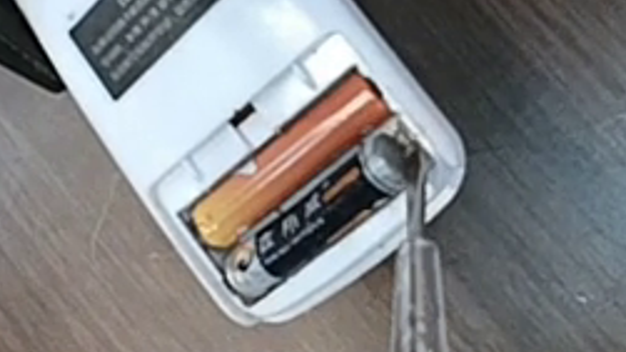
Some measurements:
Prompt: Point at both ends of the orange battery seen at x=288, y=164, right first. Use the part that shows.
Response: x=377, y=91 and x=199, y=236

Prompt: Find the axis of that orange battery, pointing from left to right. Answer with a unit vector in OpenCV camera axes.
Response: x=0.73, y=-0.59, z=-0.35

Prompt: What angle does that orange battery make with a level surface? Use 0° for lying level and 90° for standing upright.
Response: 12 deg

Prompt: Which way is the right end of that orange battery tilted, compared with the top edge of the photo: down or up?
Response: Up

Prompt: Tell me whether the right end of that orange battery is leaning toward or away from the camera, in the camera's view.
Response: Toward

